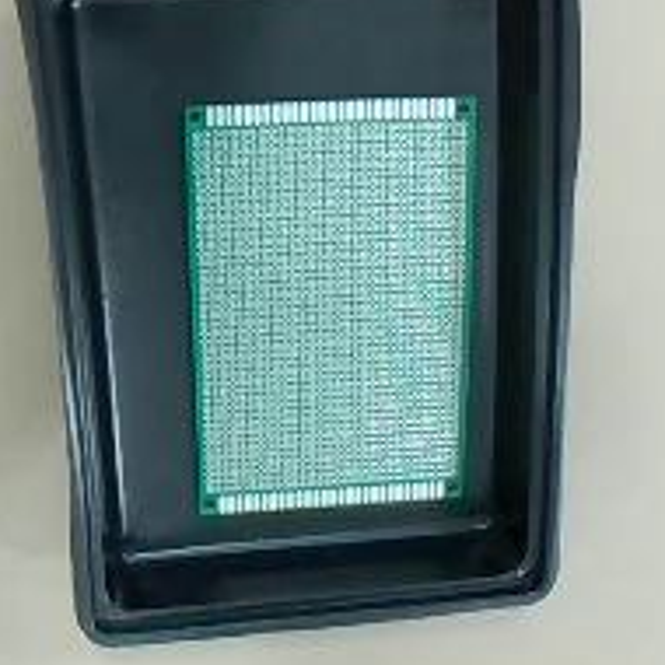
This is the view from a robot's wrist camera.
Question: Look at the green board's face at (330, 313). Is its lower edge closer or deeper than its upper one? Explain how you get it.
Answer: Normal (right, down, forward): x=0.17, y=0.30, z=-0.94
Result: deeper

